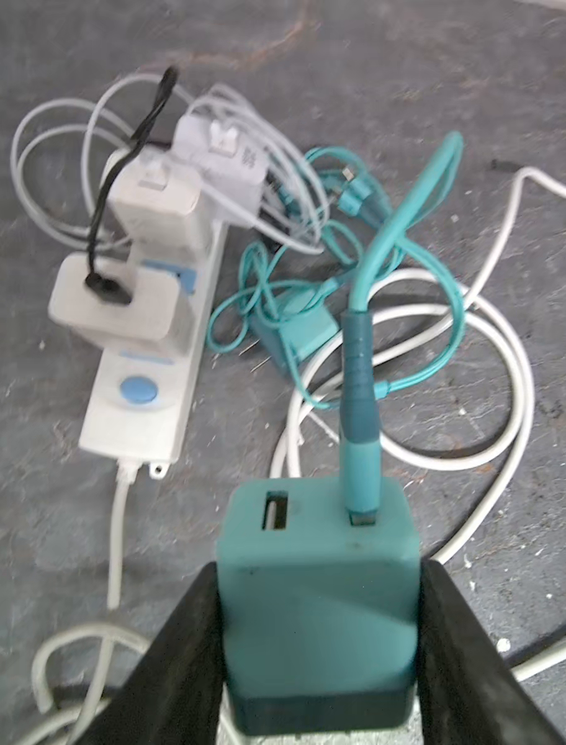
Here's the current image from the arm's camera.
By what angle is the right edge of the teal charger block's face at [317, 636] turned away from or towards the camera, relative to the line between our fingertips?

Away by 1 degree.

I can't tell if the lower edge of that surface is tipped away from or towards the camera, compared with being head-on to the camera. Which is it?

Away.

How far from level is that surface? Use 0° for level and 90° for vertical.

25 degrees.

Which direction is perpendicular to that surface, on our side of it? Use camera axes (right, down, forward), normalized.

x=-0.07, y=0.23, z=-0.97

